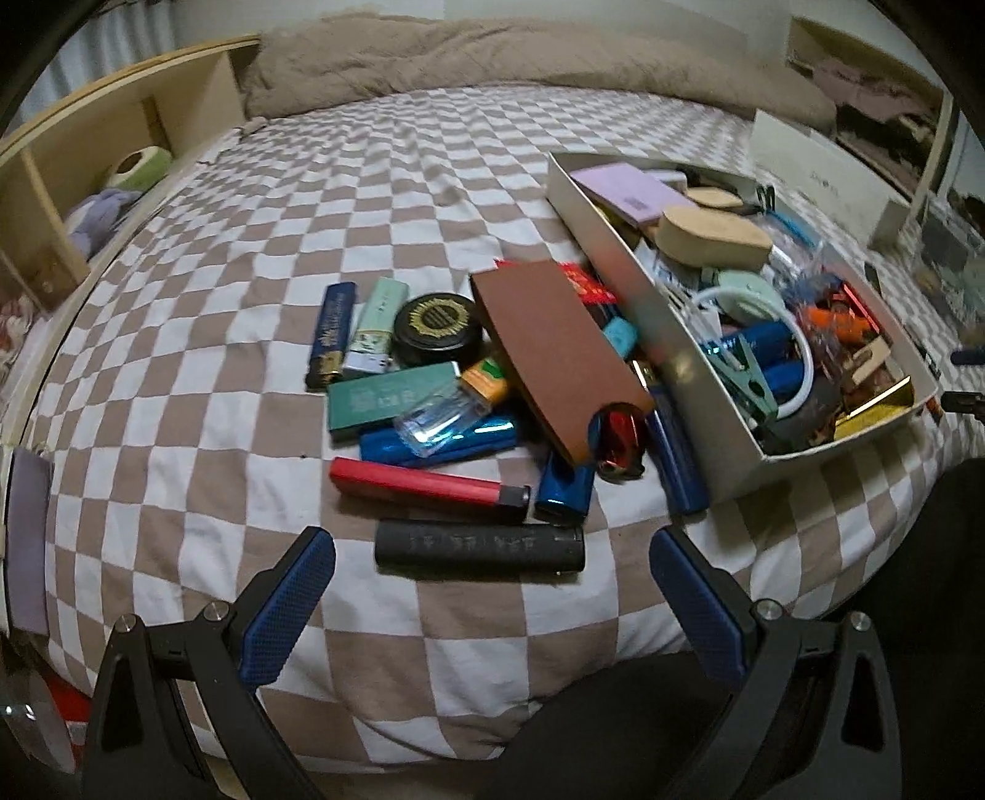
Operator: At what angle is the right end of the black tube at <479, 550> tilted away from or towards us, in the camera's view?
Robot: 1 degree away
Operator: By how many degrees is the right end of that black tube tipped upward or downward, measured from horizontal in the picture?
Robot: 1 degree down
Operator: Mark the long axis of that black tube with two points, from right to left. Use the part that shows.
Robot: <585, 549> and <374, 544>
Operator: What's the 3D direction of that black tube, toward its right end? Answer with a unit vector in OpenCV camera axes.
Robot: x=1.00, y=0.03, z=0.03
